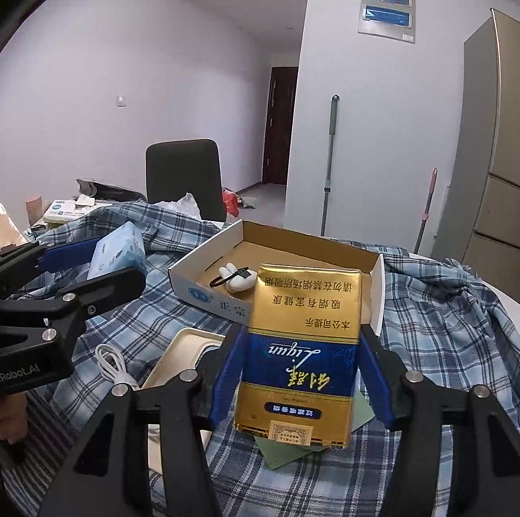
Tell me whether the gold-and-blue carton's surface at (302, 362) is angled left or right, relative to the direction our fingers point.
left

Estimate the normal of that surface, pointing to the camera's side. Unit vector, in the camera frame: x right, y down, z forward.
x=-0.29, y=-0.39, z=-0.88

